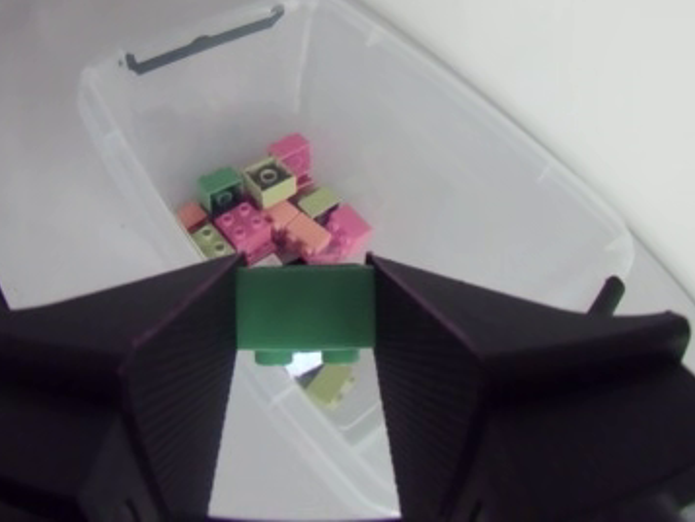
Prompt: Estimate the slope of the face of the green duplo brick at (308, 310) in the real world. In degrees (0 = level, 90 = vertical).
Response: 35 deg

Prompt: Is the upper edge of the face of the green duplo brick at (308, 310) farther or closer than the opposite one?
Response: closer

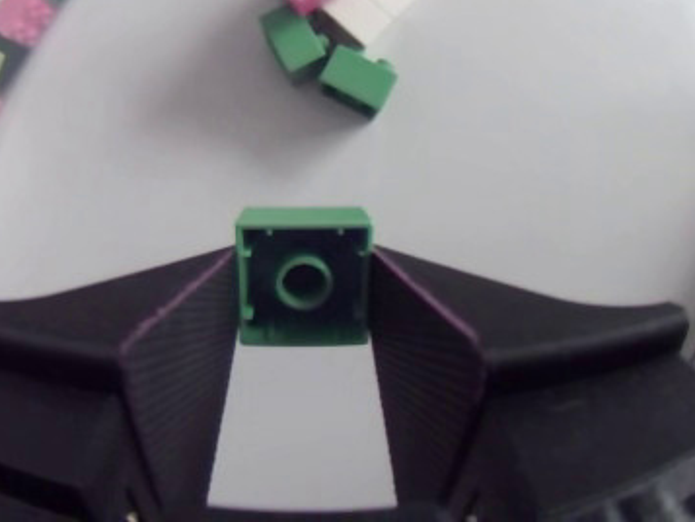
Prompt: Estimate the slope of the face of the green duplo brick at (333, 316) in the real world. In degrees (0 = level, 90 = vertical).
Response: 11 deg

